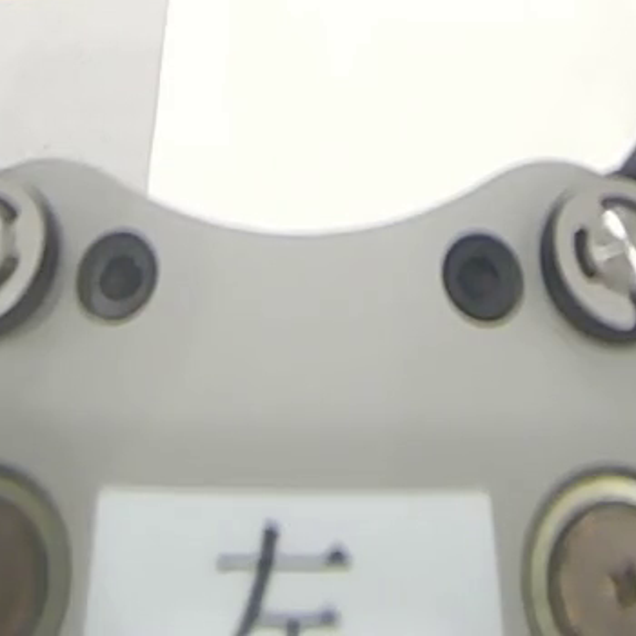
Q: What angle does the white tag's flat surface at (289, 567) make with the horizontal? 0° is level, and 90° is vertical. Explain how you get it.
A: Normal (right, down, forward): [0.09, -0.25, -0.96]
Up: [-0.15, -0.11, -0.98]
Result: 16 deg
